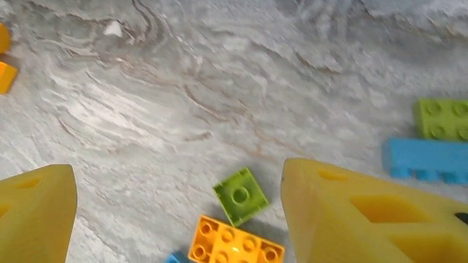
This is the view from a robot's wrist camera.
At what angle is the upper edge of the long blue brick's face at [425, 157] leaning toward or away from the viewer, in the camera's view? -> 4 degrees away
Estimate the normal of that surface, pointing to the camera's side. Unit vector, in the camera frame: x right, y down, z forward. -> [-0.19, -0.10, -0.98]
